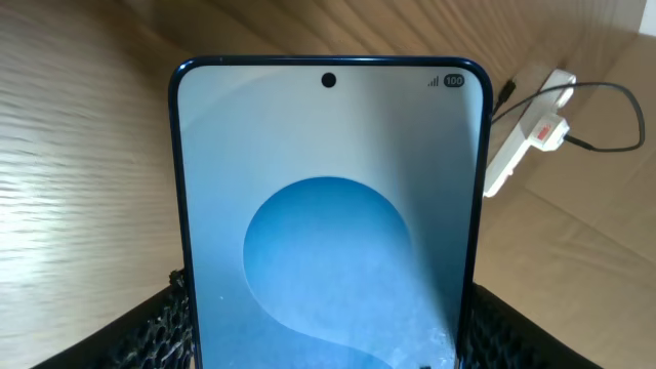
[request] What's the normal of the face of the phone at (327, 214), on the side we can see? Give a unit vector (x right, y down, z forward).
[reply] (0.00, 0.22, -0.98)
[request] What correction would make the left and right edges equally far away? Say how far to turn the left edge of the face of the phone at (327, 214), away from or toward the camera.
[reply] 0°
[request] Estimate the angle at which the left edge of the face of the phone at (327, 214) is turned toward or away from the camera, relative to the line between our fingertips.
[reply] 0°
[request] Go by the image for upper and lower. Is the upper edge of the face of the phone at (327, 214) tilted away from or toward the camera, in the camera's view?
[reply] toward the camera
